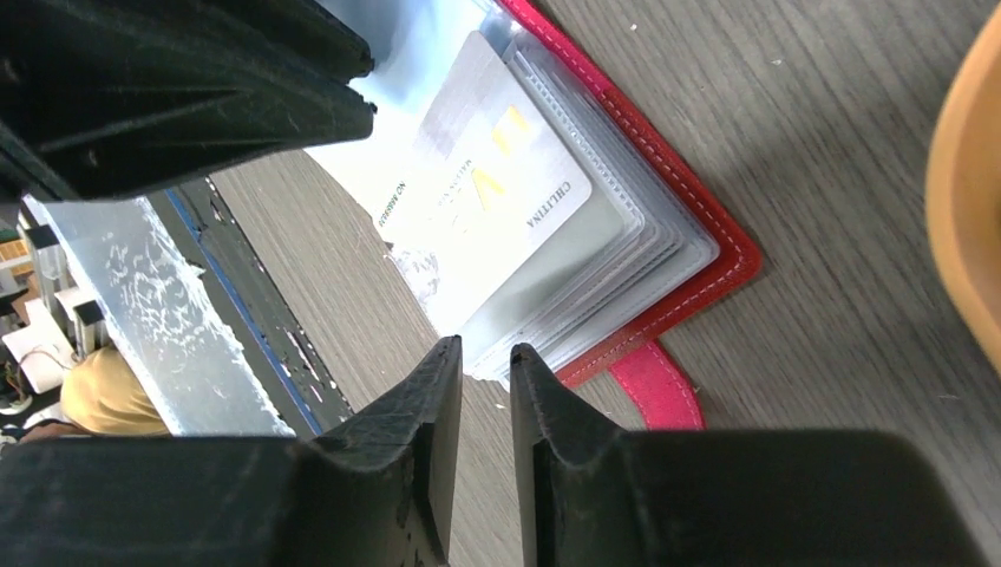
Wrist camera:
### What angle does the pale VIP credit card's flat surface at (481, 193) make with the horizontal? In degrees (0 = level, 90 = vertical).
5°.

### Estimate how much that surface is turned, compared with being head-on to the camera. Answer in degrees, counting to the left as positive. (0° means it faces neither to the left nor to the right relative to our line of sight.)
45

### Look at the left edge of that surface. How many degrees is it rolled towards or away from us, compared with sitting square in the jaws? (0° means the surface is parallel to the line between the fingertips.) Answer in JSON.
{"direction": "away", "degrees": 43}

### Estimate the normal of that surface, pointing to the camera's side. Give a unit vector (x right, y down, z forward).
(-0.67, 0.32, -0.67)

